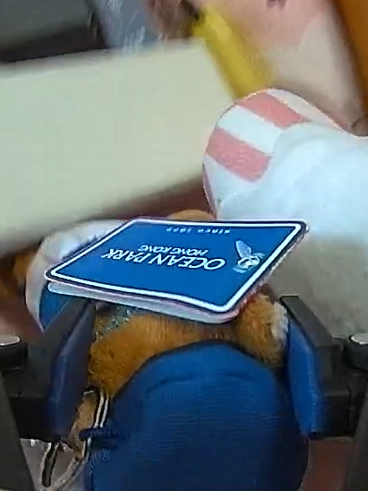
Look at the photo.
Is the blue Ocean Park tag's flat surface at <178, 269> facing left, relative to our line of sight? yes
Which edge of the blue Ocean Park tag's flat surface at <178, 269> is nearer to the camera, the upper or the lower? lower
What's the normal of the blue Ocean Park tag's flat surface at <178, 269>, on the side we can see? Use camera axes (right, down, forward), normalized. x=-0.15, y=-0.86, z=-0.49
